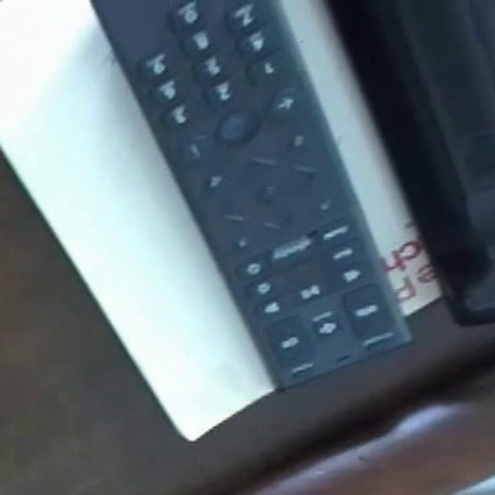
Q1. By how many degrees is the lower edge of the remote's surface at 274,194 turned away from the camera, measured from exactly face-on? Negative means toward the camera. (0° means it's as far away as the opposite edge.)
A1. 23

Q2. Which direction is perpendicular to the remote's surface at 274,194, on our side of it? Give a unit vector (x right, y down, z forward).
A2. x=0.21, y=0.43, z=-0.88

